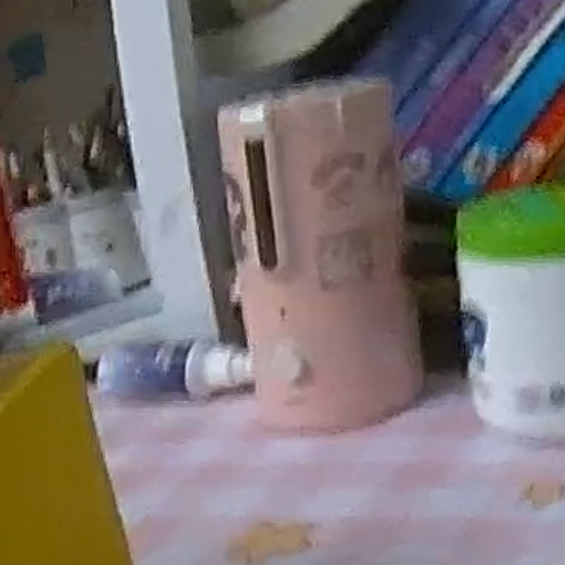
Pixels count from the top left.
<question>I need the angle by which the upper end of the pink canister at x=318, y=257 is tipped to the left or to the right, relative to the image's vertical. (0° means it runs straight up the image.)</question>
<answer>7 degrees to the left</answer>
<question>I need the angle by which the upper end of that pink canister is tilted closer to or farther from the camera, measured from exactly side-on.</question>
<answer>12 degrees closer to the camera</answer>
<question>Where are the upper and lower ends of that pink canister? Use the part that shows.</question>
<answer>x=299, y=85 and x=343, y=429</answer>
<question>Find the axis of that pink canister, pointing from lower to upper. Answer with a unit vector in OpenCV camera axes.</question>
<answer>(-0.17, -0.96, -0.22)</answer>
